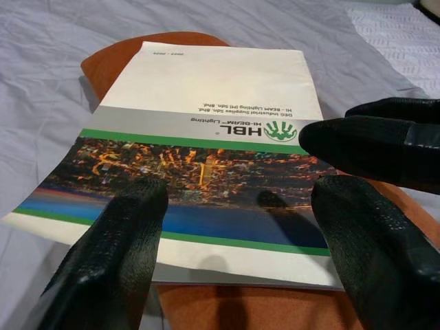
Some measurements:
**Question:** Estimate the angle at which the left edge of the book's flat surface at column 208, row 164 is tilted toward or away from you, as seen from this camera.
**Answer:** 0 deg

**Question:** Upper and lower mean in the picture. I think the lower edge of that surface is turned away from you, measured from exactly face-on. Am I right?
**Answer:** no

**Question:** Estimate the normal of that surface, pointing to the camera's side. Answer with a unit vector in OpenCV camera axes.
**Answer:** (0.03, -0.65, -0.76)

